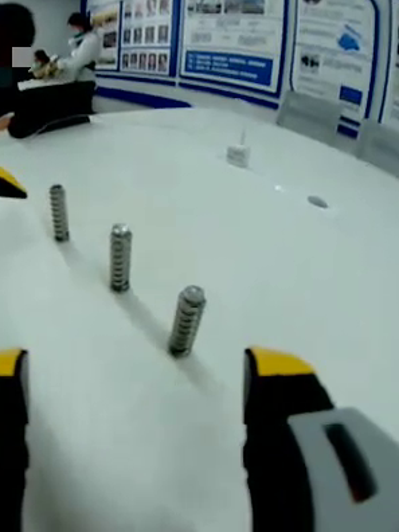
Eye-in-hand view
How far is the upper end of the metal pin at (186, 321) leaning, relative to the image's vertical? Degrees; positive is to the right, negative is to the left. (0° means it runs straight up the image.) 15
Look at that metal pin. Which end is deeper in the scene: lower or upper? the lower end
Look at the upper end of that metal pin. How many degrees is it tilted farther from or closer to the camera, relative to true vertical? 0 degrees
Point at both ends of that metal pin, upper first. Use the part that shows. (195, 285) and (176, 357)
